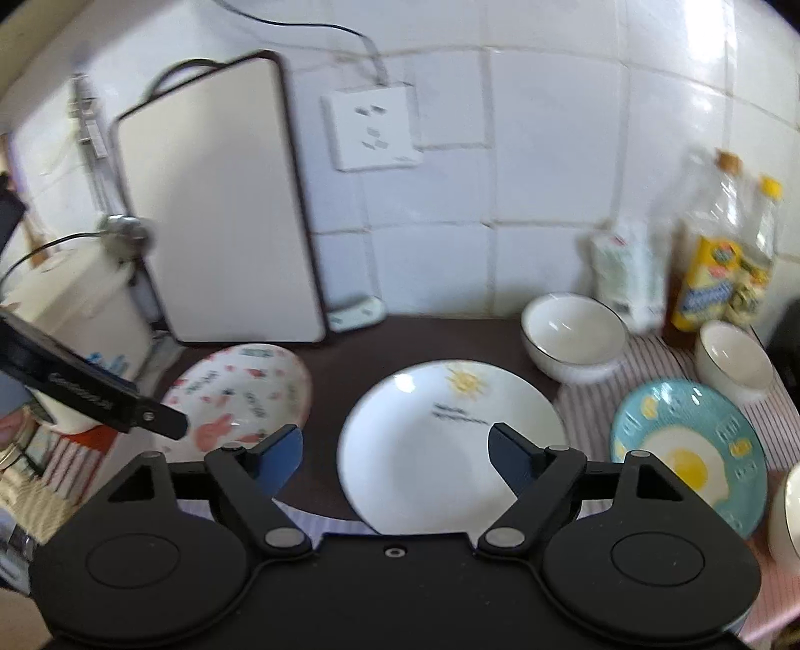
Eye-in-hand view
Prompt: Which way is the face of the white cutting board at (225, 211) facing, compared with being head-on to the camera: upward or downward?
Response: Down.

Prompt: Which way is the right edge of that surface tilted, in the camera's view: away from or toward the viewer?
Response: Toward.

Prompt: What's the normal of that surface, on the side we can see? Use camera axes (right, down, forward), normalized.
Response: x=-0.14, y=0.50, z=-0.86

